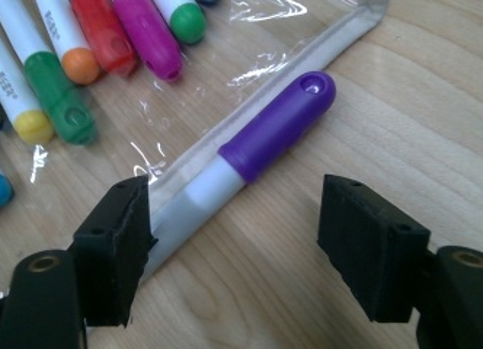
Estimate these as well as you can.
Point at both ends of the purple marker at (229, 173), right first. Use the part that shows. (331, 77) and (131, 264)
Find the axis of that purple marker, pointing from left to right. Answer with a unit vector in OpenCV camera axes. [0.73, -0.68, 0.00]
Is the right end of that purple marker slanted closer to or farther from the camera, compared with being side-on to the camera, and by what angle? 1° closer to the camera
